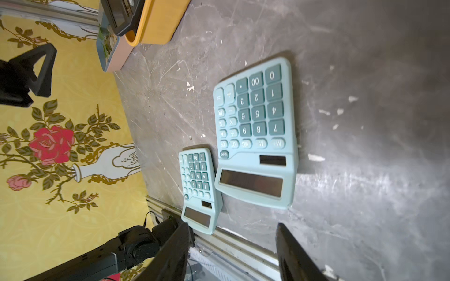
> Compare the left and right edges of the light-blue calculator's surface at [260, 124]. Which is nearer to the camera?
The right edge.
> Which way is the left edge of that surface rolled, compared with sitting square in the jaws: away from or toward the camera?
Away from the camera.
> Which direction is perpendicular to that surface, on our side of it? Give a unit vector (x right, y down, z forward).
(-0.73, 0.09, -0.68)
